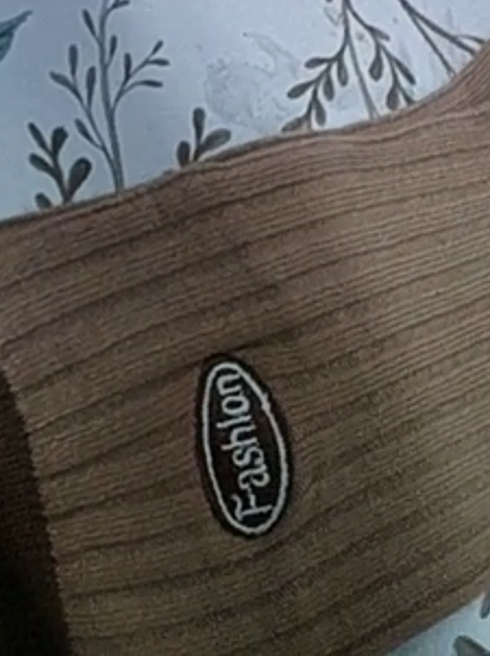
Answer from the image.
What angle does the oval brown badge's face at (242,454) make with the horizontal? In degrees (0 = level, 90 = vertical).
4 deg
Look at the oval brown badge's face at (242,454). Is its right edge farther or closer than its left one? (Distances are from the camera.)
farther
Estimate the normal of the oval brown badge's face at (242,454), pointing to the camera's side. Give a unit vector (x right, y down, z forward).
x=0.33, y=-0.18, z=-0.93
